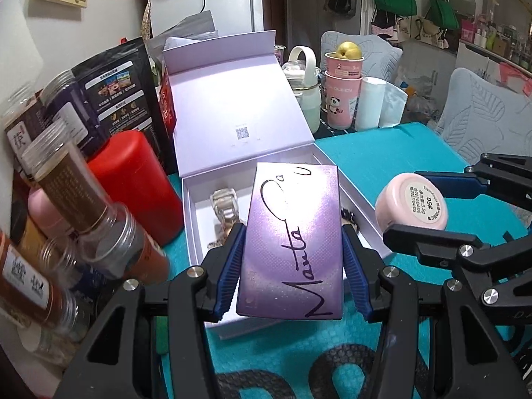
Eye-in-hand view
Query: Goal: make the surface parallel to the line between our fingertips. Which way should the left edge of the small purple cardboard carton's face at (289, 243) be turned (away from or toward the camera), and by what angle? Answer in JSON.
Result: {"turn": "away", "degrees": 1}
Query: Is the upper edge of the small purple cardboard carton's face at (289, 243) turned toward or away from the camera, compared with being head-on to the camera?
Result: away
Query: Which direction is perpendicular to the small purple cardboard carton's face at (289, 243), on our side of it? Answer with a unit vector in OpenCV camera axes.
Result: [-0.06, -0.45, -0.89]
